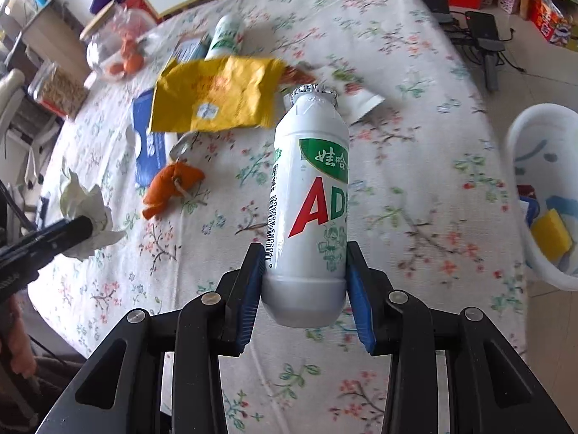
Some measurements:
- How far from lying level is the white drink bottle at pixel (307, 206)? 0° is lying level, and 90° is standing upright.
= 3 degrees
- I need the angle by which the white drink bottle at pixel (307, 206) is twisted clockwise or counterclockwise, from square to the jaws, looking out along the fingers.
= Clockwise by 5 degrees
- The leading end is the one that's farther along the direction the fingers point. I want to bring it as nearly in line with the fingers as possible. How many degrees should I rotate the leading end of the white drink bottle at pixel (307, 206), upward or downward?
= Turn it downward by 58 degrees
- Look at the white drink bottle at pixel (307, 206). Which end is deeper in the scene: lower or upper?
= The upper end
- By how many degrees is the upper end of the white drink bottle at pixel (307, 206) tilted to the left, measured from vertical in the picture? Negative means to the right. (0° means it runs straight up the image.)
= -4
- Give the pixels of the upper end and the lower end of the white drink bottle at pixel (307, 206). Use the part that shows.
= (316, 84) and (298, 327)
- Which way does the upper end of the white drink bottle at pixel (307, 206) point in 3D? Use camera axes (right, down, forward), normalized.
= (0.09, -0.98, 0.17)
